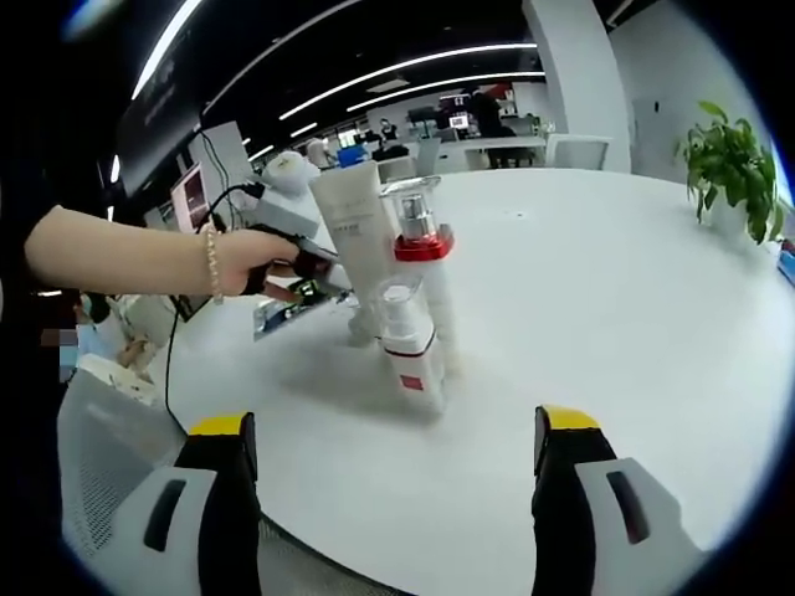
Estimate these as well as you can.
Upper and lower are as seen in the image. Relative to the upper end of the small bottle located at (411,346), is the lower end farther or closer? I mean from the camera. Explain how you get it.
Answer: Ends: lower (429,415); upper (393,277)
Axis, upper to lower (right, down, forward): (0.23, 0.85, 0.47)
Result: farther
